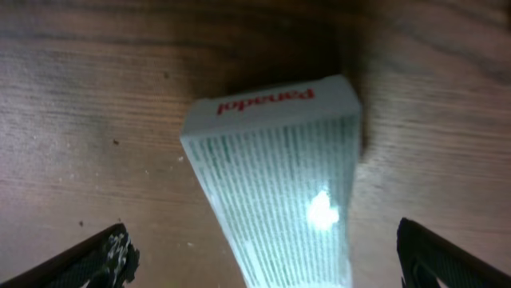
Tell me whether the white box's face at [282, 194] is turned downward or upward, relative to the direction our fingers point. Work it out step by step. Normal (right, down, forward): [-0.02, 0.54, -0.84]
Fingers: [0.00, -0.42, 0.91]
Result: Downward.
